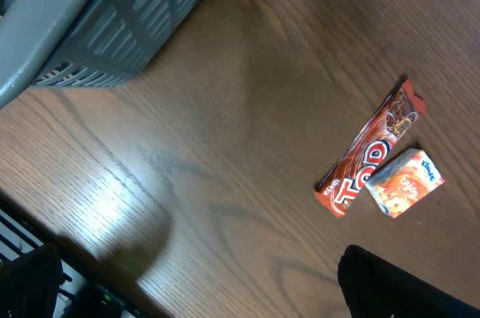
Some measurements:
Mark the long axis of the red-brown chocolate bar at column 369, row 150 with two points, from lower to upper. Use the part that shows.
column 326, row 209 and column 419, row 82
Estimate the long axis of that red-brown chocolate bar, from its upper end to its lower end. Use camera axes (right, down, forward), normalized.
[-0.58, 0.81, -0.04]
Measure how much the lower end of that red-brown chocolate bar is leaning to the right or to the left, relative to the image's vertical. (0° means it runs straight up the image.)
36 deg to the left
